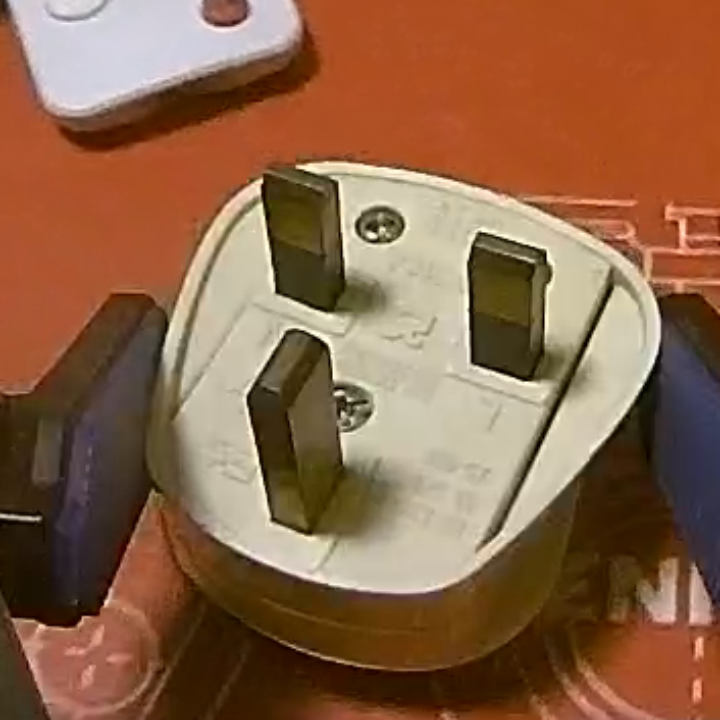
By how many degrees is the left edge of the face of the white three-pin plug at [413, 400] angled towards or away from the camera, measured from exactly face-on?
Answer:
1° away from the camera.
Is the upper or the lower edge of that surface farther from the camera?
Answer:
The upper edge.
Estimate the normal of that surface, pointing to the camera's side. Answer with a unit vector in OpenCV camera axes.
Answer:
x=-0.04, y=-0.55, z=-0.84
